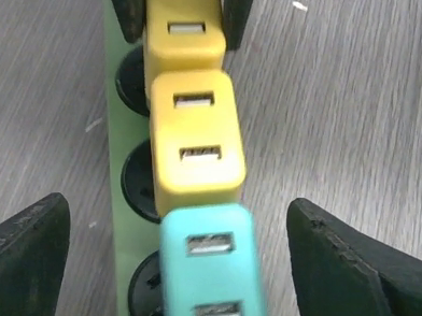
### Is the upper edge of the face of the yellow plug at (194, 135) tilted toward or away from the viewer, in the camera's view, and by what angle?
27° away

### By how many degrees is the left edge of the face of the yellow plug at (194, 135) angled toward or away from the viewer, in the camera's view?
4° toward

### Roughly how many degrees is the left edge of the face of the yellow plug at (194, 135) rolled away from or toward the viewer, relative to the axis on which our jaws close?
2° toward

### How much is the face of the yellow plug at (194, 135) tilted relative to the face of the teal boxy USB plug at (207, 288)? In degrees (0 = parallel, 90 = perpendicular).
6°

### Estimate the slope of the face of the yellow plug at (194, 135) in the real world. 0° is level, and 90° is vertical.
6°

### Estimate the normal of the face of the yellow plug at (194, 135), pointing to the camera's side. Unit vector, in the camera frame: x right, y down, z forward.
[0.09, -0.42, -0.91]

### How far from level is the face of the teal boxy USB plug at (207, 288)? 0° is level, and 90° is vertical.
7°

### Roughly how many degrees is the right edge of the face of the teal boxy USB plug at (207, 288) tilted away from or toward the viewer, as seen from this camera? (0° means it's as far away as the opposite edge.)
7° away

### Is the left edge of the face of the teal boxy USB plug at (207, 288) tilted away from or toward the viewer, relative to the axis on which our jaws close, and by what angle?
4° toward

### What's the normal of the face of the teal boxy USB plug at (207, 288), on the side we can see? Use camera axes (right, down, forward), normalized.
[0.12, -0.32, -0.94]

